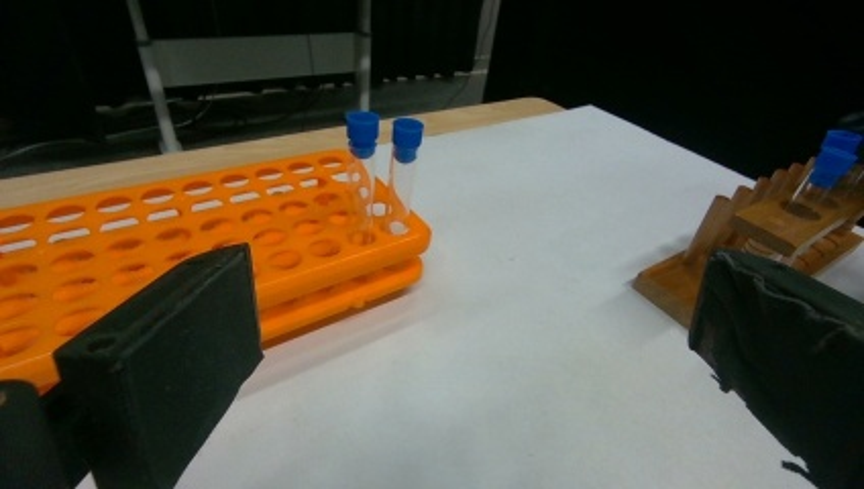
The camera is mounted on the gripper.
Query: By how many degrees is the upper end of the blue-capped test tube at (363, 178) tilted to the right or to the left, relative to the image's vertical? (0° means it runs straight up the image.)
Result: left by 1 degree
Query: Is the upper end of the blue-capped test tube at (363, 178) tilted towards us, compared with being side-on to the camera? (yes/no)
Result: yes
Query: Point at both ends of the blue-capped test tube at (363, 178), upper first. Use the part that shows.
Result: (361, 110) and (364, 243)
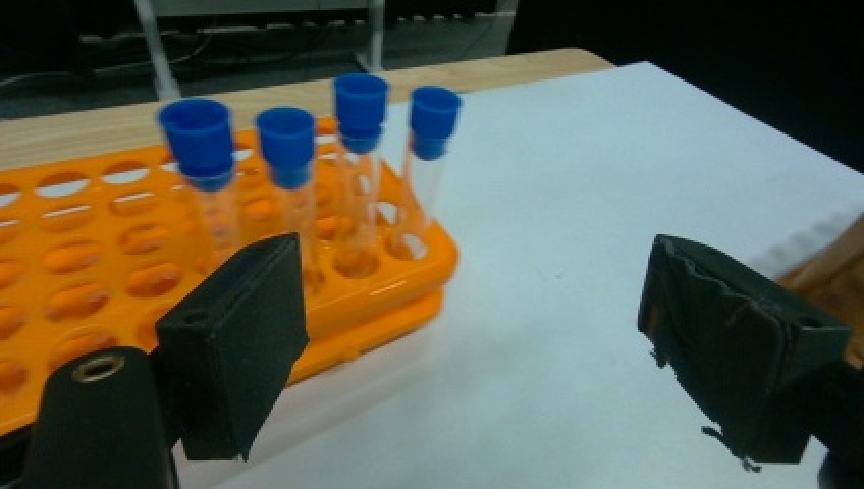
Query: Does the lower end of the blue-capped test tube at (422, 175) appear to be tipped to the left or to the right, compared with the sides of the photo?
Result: left
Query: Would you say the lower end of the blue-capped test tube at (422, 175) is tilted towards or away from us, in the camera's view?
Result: away
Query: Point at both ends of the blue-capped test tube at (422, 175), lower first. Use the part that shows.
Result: (405, 259) and (439, 87)
